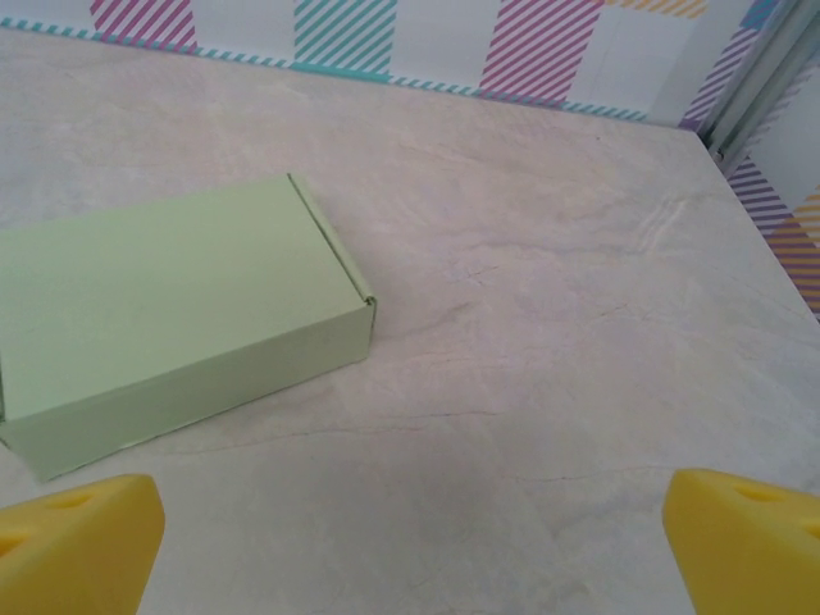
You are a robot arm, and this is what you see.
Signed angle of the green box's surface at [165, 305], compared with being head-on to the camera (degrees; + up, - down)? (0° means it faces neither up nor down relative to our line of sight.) 40
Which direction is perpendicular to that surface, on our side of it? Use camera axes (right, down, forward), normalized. (0.15, -0.63, -0.76)
